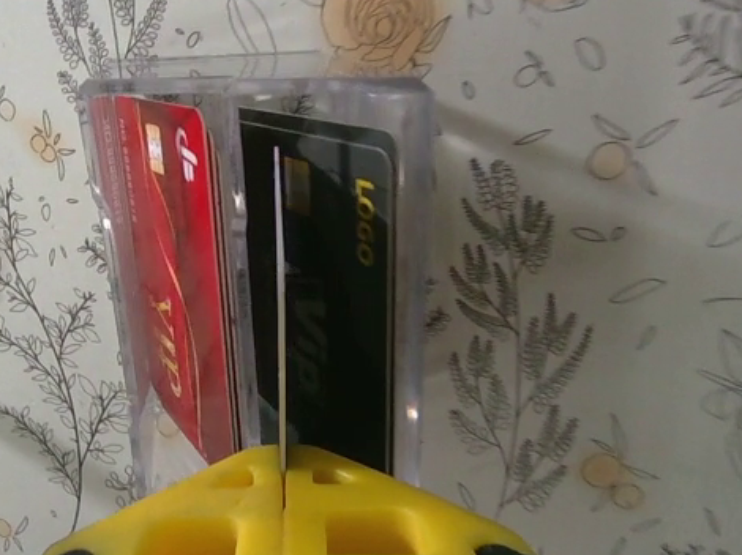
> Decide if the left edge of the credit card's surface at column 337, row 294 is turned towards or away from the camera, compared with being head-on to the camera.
away from the camera
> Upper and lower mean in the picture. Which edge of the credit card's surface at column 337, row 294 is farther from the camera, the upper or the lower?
the lower edge
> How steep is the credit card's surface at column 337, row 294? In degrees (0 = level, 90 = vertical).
37°
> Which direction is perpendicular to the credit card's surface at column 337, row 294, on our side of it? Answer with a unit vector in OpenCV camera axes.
[-0.64, 0.27, -0.72]
